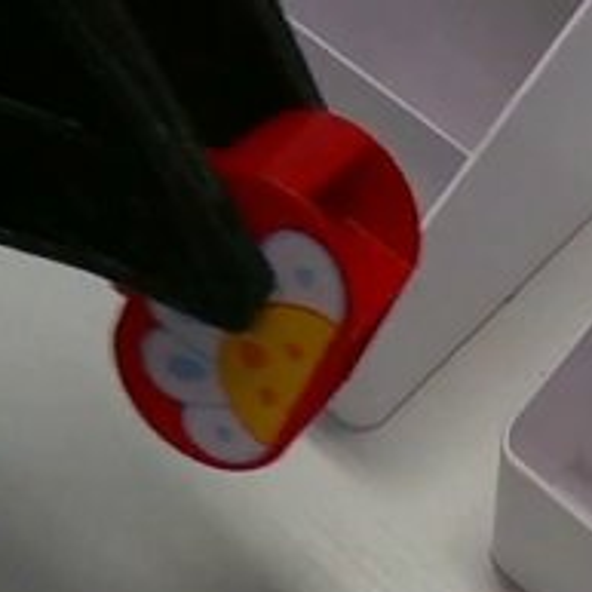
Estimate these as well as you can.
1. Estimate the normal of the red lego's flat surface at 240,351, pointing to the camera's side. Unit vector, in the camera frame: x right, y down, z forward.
[-0.40, 0.40, -0.82]
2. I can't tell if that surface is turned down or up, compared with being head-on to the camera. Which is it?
Down.
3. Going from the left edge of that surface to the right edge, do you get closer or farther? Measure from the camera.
Closer.
